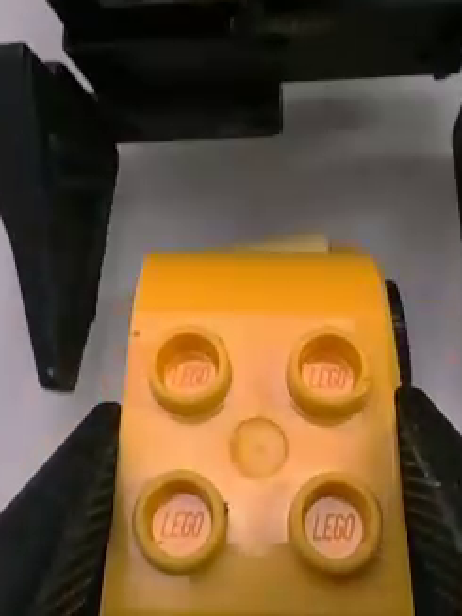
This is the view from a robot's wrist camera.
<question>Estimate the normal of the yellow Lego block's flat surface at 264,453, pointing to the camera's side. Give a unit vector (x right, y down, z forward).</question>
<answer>[-0.05, -0.35, -0.93]</answer>
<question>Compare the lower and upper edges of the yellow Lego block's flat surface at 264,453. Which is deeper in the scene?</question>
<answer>Upper.</answer>
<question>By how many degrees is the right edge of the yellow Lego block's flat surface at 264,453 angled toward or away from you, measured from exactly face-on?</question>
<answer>Toward by 1 degree.</answer>
